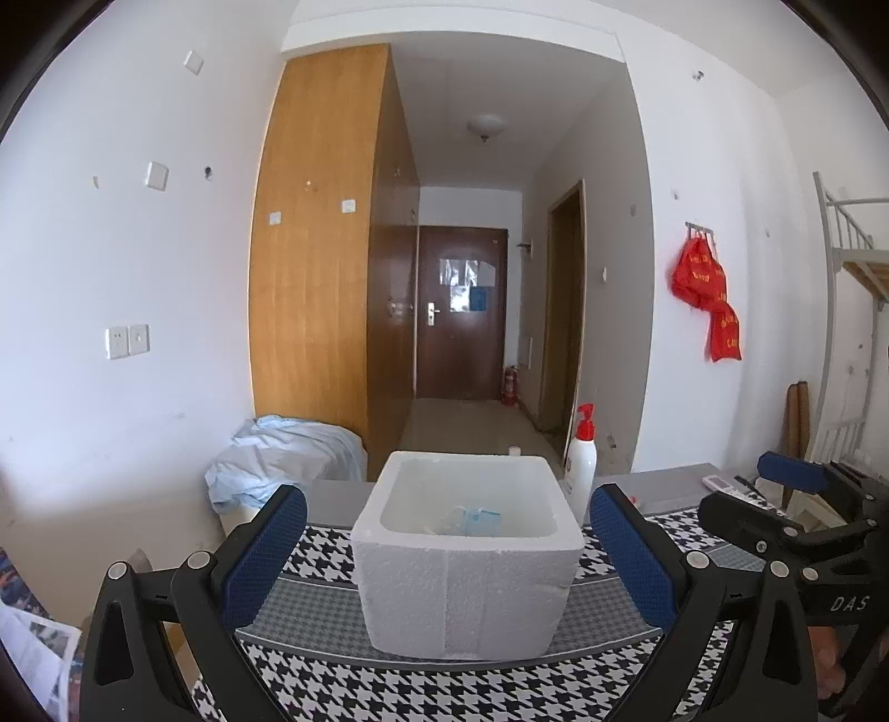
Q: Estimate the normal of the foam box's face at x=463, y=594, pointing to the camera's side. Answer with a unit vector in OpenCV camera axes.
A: [-0.05, 0.14, -0.99]
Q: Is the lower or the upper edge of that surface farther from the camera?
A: lower
